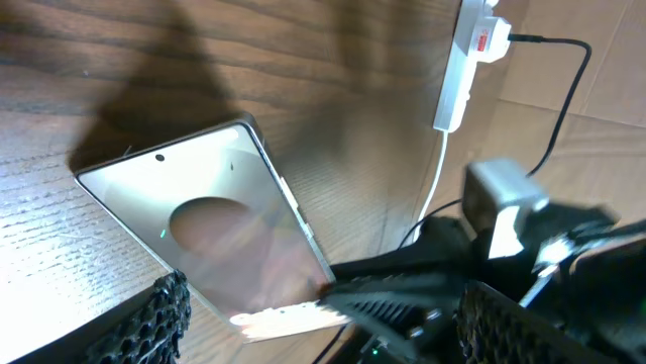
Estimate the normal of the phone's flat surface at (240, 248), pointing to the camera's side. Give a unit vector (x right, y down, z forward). (0.21, 0.57, -0.79)
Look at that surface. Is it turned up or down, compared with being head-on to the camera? down
